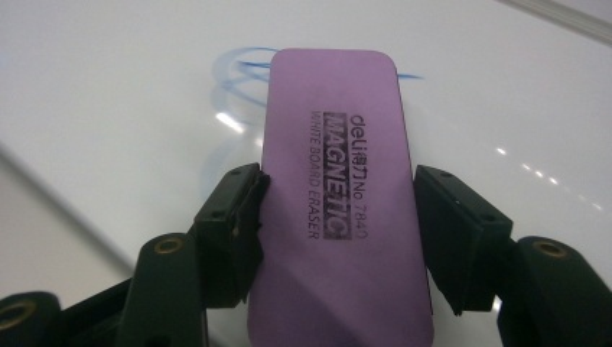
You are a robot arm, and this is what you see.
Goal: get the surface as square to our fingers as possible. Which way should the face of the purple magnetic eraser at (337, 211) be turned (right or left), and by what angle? 0°.
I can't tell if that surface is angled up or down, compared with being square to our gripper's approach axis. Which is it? Up.
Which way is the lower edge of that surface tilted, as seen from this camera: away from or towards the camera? Towards.
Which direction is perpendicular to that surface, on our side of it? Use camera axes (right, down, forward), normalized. [0.01, -0.39, -0.92]
